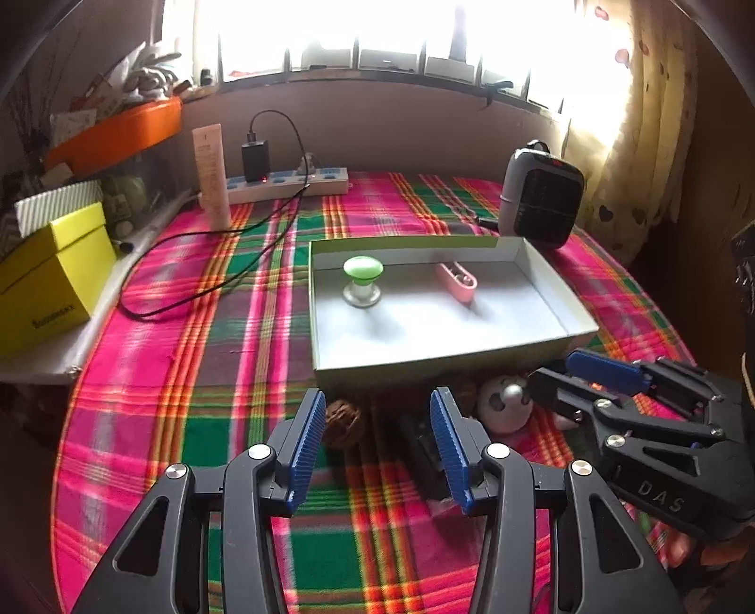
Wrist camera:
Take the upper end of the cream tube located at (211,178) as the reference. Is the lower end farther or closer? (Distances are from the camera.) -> Farther
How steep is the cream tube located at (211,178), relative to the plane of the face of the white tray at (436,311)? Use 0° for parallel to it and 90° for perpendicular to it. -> 83 degrees
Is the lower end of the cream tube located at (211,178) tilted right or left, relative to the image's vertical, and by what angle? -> Right by 8 degrees
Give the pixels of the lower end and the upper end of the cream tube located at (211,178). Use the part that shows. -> (220,231) and (206,126)
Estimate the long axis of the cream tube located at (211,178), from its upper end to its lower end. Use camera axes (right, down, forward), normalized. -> x=-0.06, y=0.79, z=0.62
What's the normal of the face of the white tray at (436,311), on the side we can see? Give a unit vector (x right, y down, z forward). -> x=0.06, y=-0.71, z=-0.70
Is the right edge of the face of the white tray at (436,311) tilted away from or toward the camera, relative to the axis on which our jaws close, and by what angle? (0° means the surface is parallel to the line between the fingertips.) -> Away from the camera by 3 degrees
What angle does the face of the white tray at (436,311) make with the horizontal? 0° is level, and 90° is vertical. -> 1 degree
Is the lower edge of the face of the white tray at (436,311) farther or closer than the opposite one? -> Closer
